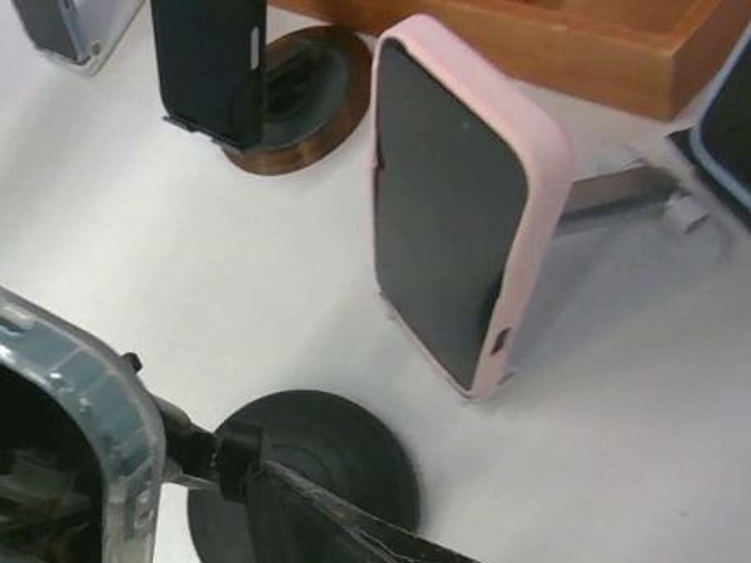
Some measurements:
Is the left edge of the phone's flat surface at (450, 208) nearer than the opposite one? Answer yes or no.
No.
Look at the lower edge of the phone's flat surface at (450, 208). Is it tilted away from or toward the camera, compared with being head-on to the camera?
Away from the camera.
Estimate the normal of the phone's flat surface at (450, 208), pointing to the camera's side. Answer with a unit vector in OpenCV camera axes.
x=-0.83, y=0.47, z=-0.29
